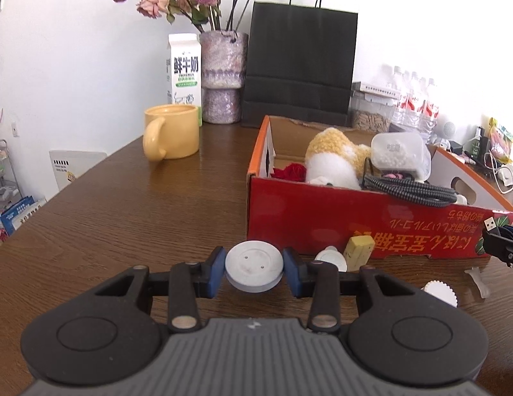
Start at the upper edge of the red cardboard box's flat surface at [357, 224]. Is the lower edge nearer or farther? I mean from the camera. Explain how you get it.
Normal (right, down, forward): [-0.10, 0.56, -0.82]
Result: Farther.
